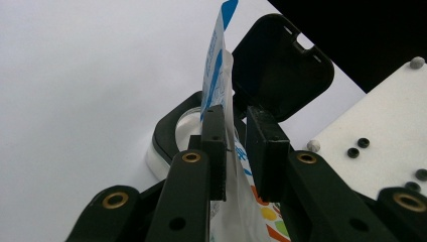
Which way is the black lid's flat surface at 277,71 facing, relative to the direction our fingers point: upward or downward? down
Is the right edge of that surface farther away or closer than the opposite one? closer
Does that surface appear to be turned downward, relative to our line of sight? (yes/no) yes
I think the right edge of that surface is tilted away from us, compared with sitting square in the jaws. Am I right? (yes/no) no
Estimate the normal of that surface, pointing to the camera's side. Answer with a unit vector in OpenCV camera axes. x=-0.51, y=0.46, z=-0.73
